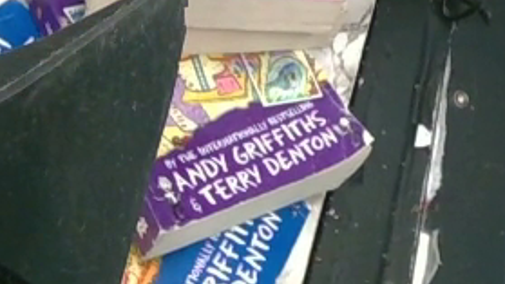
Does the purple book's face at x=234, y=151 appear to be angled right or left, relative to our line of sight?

right

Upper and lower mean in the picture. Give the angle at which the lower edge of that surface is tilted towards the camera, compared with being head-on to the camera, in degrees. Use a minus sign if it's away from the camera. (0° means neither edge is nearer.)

36

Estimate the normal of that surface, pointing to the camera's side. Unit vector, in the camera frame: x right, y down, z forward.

[0.36, -0.57, -0.74]

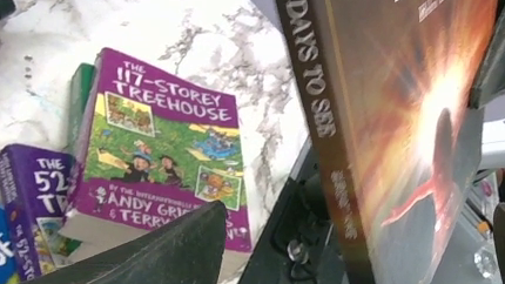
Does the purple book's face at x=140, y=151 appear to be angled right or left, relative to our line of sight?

right

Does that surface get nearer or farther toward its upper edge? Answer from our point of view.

farther

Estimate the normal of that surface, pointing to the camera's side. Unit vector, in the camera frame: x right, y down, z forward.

[0.57, -0.64, -0.51]

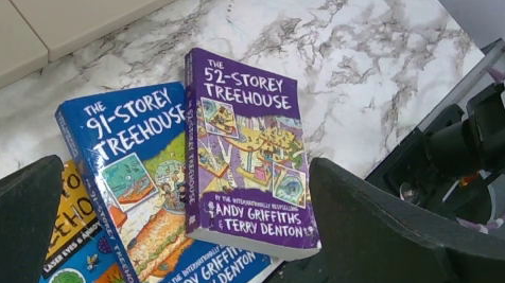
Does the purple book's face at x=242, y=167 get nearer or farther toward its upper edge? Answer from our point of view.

farther

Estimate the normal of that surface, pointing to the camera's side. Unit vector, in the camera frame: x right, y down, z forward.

[0.61, -0.45, -0.66]

